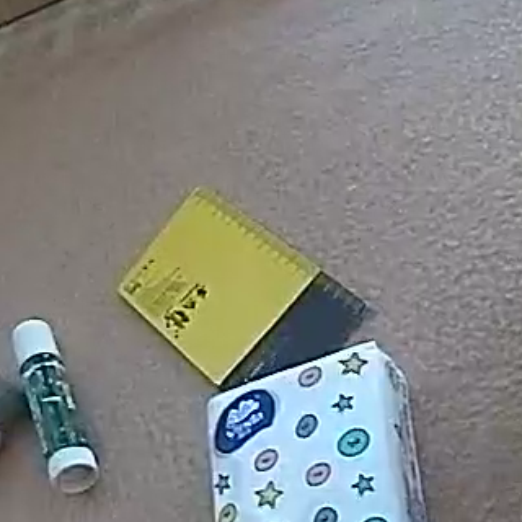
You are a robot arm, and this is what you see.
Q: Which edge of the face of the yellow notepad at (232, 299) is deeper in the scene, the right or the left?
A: left
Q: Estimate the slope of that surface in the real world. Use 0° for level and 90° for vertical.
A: 1 degree
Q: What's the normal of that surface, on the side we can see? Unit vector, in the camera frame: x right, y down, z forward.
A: x=-0.47, y=-0.53, z=-0.70
